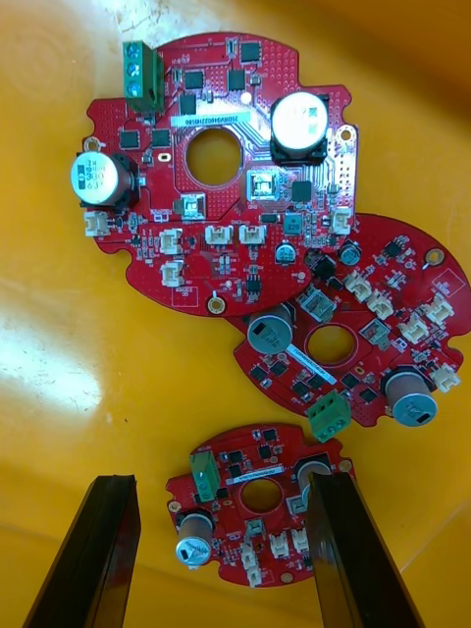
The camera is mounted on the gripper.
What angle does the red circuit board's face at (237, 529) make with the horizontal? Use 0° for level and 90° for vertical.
9°.

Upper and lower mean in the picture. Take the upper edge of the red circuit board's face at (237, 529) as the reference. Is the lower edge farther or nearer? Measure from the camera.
Farther.

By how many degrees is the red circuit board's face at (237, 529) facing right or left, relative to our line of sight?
0°.

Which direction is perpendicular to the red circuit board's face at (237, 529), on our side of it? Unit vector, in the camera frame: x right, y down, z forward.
(0.00, 0.23, -0.97)

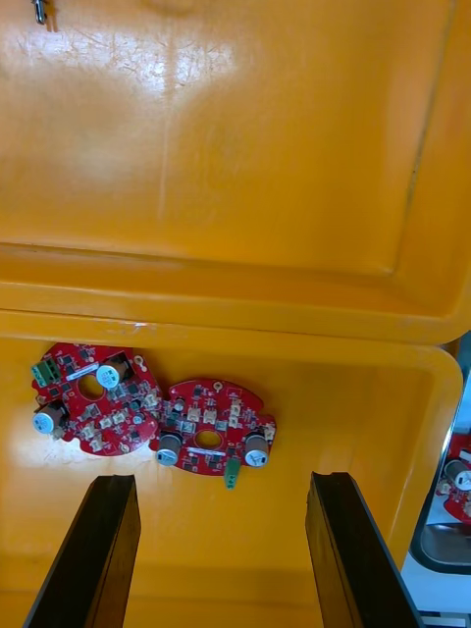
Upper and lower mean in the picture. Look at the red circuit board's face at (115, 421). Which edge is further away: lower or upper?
Lower.

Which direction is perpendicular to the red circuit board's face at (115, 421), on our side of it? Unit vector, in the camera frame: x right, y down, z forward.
(-0.06, 0.41, -0.91)

